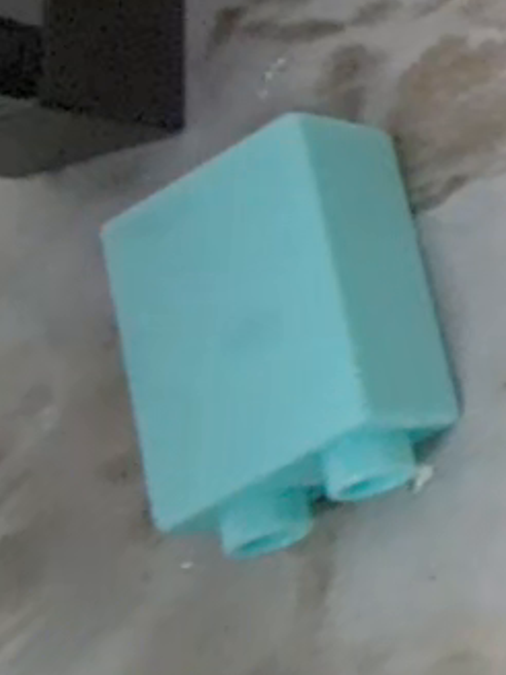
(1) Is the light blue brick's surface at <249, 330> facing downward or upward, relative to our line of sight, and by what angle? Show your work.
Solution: Normal (right, down, forward): [-0.74, -0.08, -0.66]
Result: Up by 7 degrees.
